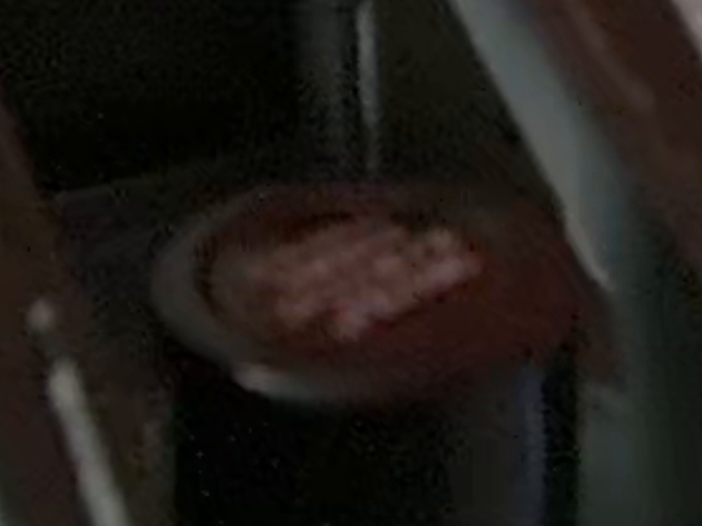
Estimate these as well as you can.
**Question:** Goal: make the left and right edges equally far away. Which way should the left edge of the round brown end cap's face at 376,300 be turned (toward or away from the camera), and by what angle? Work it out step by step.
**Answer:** Normal (right, down, forward): x=-0.03, y=-0.80, z=-0.60
Result: turn it toward the camera by 2 degrees

